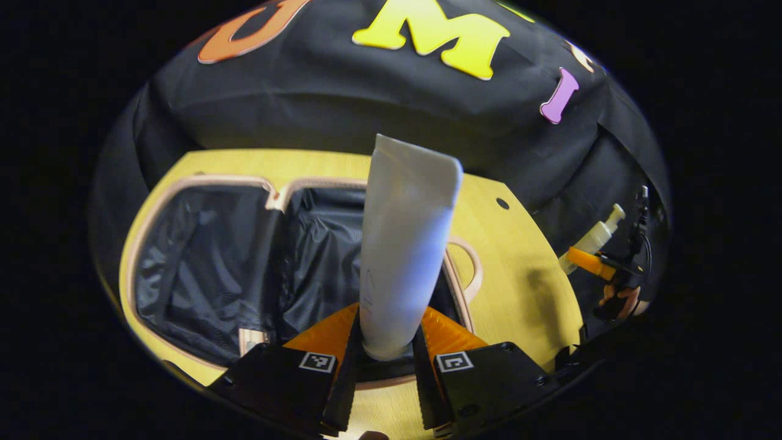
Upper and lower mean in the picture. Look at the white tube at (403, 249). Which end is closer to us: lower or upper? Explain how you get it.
Ends: lower (381, 360); upper (420, 137)
Axis, upper to lower (right, down, forward): (-0.10, 0.94, 0.33)
Result: Upper
